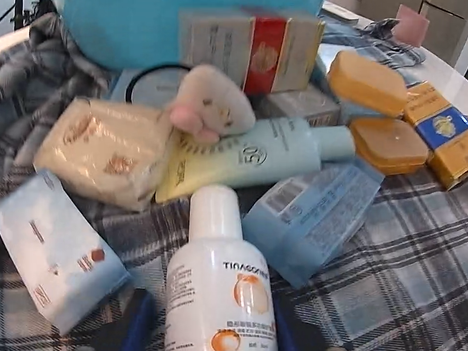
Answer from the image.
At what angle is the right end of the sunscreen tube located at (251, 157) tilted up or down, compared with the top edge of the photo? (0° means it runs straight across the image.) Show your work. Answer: Ends: right (353, 140); left (150, 177)
Result: 10° up.
